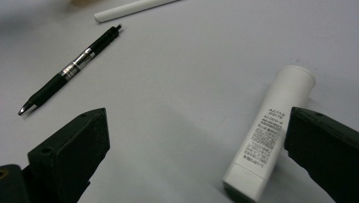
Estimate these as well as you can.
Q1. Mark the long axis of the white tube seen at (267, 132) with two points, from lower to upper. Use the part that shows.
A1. (237, 195) and (298, 66)

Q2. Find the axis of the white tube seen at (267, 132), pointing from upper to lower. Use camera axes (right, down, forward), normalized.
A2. [-0.55, 0.76, -0.35]

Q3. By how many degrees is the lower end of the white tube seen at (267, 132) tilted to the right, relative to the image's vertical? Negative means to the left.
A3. -25

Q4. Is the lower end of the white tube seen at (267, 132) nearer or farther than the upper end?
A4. Nearer

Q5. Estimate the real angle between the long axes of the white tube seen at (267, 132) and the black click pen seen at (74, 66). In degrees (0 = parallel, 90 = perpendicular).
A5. 2 degrees

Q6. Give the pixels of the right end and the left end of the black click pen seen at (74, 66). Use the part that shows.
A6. (120, 25) and (20, 115)

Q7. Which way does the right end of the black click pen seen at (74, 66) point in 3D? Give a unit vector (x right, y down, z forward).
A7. [0.54, -0.75, 0.38]

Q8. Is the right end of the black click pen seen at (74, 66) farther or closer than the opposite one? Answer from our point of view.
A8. Farther

